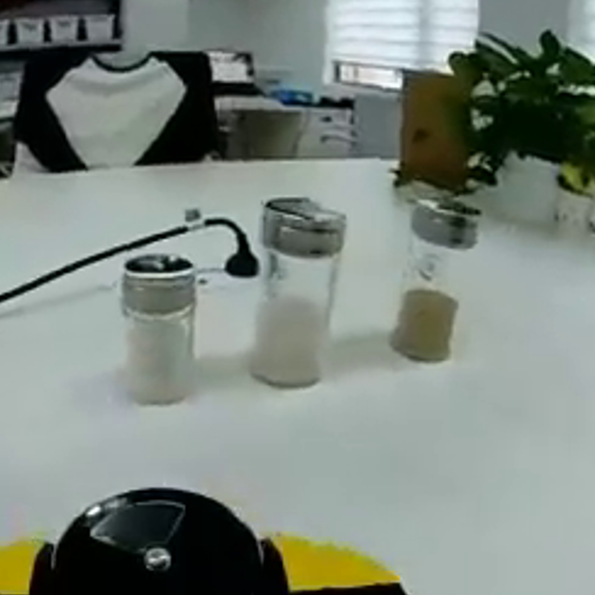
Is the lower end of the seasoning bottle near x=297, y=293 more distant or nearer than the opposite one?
More distant
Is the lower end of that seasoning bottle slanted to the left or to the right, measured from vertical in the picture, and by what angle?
To the left by 8°
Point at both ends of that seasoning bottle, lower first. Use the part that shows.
x=282, y=386 and x=308, y=199
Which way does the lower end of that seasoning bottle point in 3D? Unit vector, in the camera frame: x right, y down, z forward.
(-0.13, 0.91, 0.40)
